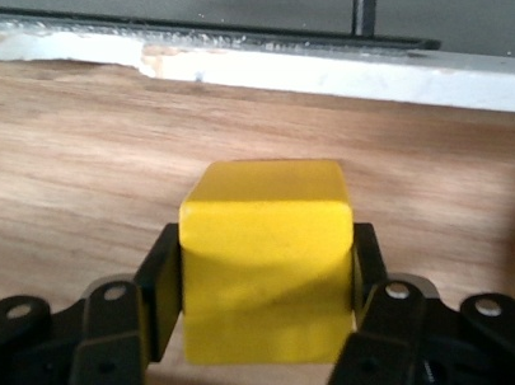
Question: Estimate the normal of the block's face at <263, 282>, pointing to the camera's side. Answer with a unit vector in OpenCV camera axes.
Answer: x=-0.03, y=0.29, z=-0.96

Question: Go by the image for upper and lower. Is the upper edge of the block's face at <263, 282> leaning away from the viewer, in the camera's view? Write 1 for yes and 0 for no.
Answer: 0

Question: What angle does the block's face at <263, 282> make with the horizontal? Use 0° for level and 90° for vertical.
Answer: 9 degrees

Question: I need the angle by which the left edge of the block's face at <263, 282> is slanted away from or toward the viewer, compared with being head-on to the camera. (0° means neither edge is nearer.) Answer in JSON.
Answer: {"direction": "away", "degrees": 1}

